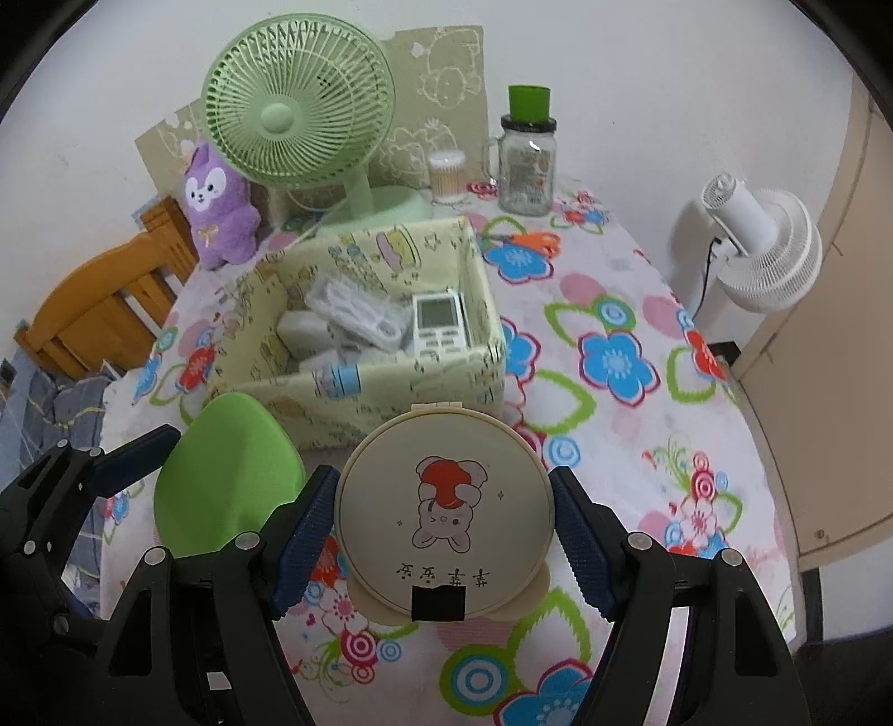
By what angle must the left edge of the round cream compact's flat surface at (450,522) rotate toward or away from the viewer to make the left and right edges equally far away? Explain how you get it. Normal (right, down, forward): (-0.03, -0.35, -0.94)
Result: turn it toward the viewer by 1°
